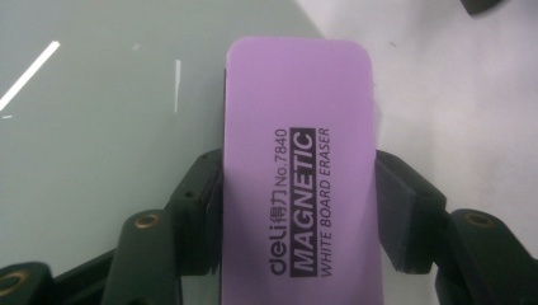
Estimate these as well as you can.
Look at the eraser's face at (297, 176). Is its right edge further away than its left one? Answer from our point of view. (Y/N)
Y
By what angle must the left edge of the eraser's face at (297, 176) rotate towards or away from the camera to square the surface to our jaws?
turn it away from the camera by 4 degrees
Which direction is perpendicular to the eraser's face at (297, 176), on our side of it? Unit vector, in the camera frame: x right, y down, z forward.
x=0.08, y=-0.16, z=-0.98
